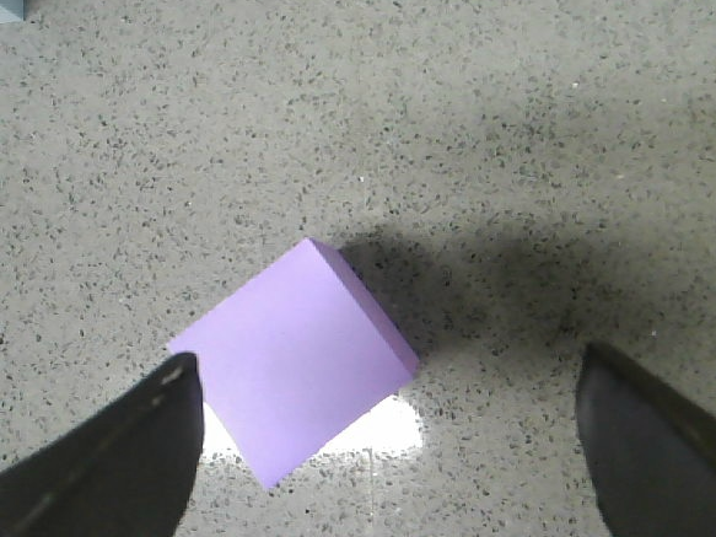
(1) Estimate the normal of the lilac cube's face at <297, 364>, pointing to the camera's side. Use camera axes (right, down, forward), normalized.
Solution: x=-0.12, y=-0.04, z=-0.99
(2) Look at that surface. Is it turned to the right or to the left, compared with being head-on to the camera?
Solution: To the left.
